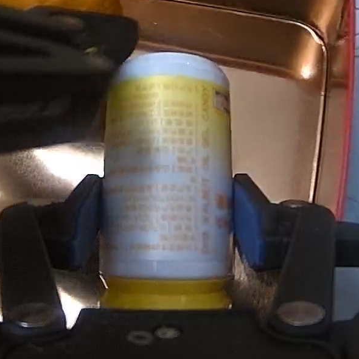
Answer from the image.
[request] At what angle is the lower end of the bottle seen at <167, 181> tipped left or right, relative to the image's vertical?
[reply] Left by 1 degree
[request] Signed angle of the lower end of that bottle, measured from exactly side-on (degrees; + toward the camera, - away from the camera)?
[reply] 4
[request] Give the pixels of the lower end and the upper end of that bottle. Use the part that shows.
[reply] <165, 309> and <169, 52>
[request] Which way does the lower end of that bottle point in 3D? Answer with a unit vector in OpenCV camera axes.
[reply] (-0.01, 1.00, -0.07)
